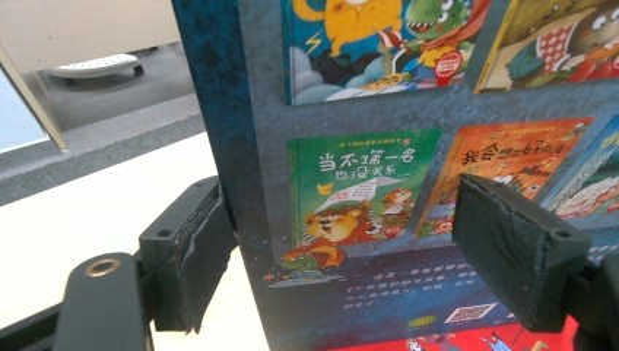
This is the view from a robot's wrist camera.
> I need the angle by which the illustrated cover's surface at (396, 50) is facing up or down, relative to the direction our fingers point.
26° down.
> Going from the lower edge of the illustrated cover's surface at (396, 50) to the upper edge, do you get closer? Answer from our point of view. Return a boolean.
True
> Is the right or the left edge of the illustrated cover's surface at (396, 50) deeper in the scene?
The right edge.
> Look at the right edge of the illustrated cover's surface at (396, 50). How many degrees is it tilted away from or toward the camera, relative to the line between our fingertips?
8° away from the camera.
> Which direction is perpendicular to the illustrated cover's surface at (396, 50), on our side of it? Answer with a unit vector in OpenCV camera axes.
(0.14, 0.69, -0.71)
